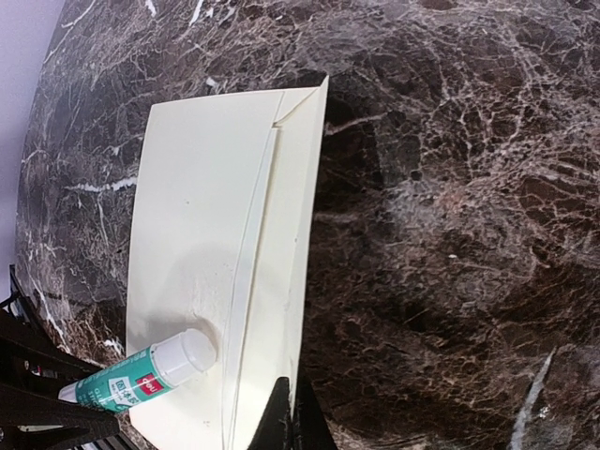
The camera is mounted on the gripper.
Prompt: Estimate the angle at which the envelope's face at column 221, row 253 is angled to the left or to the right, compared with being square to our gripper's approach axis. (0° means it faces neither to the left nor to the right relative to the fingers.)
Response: Left by 33°.

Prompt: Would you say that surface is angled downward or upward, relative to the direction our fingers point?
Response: Up.

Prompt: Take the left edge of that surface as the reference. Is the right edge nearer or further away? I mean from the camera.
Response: Nearer.

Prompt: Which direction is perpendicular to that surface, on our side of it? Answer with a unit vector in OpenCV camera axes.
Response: x=-0.49, y=-0.01, z=-0.87

